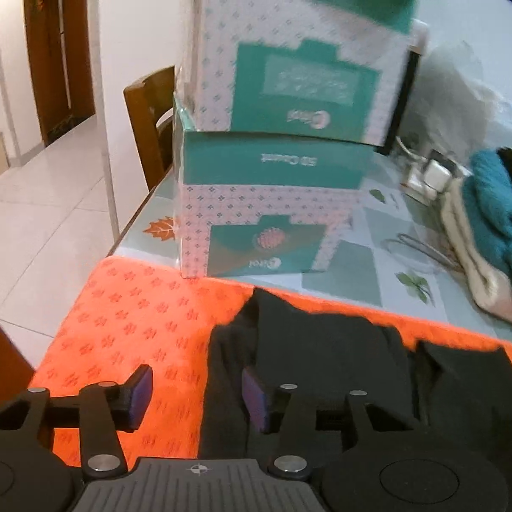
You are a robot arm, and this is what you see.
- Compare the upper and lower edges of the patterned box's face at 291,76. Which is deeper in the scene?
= The lower edge.
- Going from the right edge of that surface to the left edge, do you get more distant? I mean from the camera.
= Nope.
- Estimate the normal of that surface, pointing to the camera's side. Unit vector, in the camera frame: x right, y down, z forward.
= (0.29, 0.69, -0.67)
